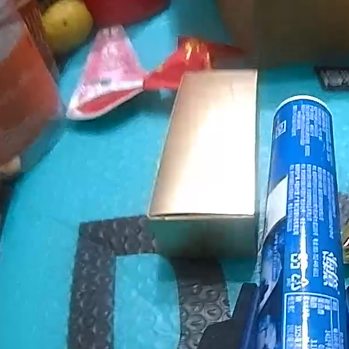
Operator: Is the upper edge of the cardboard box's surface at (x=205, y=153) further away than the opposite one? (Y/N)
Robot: Y
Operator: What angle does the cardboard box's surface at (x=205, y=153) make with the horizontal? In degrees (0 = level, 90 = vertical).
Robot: 1°
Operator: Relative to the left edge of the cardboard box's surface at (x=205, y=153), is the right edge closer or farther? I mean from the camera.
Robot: closer
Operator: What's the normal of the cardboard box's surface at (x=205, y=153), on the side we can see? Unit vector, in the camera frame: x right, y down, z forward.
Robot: (-0.20, -0.63, -0.75)
